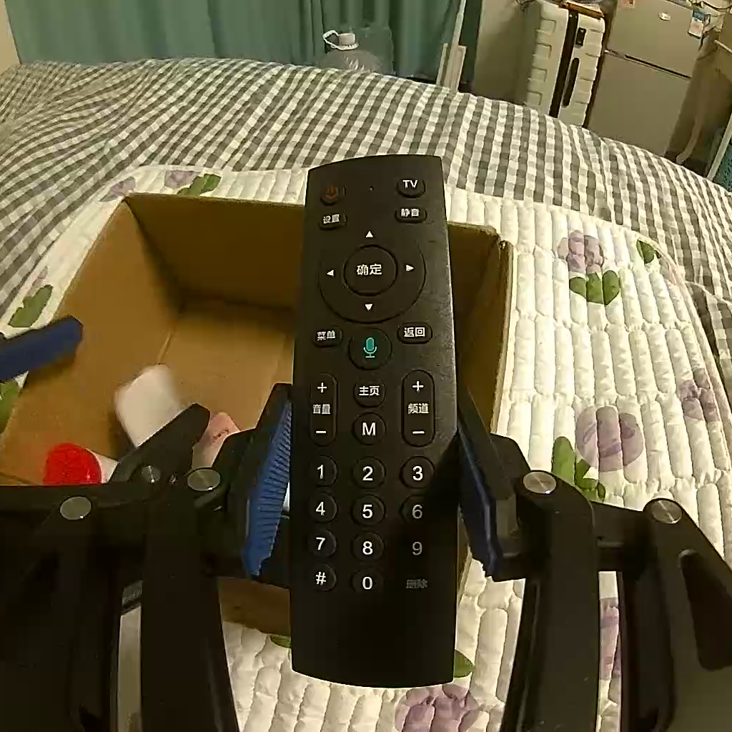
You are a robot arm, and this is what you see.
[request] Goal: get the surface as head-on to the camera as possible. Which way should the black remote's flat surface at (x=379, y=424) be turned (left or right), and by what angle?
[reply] turn it right by 7°
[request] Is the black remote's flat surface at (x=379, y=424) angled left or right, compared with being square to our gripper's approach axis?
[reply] left
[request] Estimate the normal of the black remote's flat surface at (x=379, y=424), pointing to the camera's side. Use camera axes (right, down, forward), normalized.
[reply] (-0.15, -0.19, -0.97)
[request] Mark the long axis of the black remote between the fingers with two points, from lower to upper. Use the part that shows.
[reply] (x=371, y=687) and (x=378, y=154)
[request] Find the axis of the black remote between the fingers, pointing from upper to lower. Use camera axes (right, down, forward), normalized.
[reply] (-0.02, 0.98, -0.19)
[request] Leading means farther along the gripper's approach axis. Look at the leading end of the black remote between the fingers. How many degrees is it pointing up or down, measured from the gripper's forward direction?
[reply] up by 53°
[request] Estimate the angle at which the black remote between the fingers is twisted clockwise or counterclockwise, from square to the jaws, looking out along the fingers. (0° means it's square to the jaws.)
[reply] clockwise by 1°
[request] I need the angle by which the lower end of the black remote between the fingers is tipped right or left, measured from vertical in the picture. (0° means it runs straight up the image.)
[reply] left by 1°
